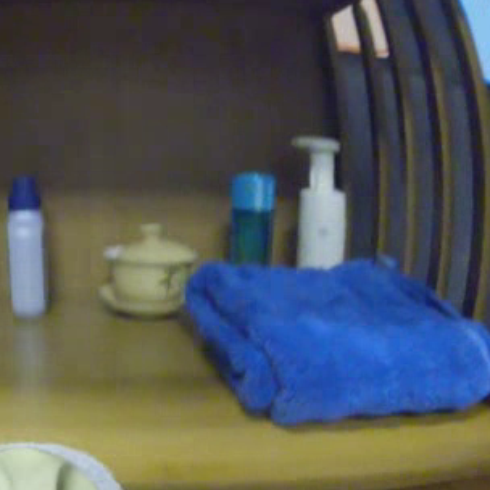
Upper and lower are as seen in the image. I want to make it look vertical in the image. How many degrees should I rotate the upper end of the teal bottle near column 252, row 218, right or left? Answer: turn it 4° left
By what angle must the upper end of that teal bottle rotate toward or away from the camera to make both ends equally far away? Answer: turn it 4° away from the camera
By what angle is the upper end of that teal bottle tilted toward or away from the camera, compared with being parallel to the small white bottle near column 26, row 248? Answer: 5° toward the camera
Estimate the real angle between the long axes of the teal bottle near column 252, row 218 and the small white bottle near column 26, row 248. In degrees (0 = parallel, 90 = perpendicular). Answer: 7°
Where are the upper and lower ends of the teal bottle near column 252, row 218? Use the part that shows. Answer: column 254, row 171 and column 248, row 265
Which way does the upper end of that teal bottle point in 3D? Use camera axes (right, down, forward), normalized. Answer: x=0.09, y=-0.99, z=-0.13
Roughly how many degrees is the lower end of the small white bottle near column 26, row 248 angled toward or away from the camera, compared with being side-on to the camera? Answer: 2° away from the camera
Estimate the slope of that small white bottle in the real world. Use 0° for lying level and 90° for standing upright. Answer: 81°
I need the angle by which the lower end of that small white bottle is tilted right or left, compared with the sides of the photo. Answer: 3° right
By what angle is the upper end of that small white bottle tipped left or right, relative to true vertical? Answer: 1° right
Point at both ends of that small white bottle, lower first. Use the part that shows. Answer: column 29, row 319 and column 22, row 176
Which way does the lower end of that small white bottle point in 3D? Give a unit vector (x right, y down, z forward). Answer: x=-0.02, y=1.00, z=0.03
